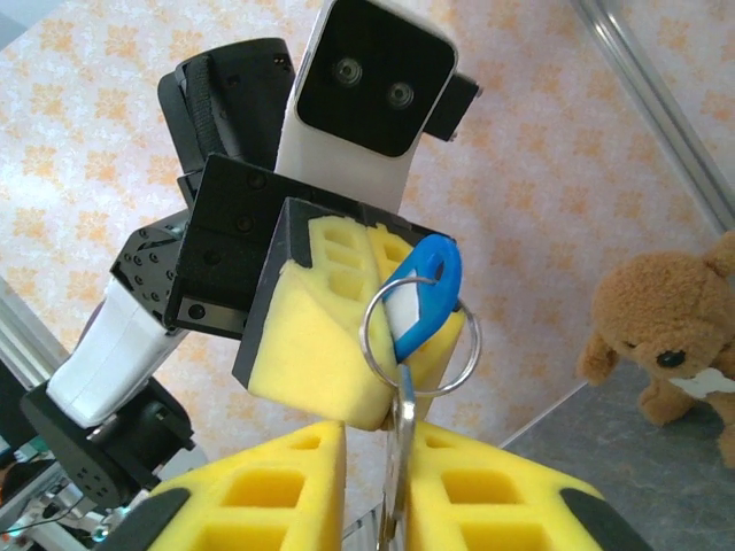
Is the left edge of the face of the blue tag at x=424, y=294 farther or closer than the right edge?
farther
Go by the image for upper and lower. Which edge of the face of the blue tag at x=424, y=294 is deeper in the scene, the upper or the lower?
upper
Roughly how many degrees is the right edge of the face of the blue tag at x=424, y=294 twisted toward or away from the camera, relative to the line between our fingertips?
61 degrees toward
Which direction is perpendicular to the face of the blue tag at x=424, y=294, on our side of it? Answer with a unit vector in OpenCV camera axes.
x=-0.88, y=-0.28, z=-0.38
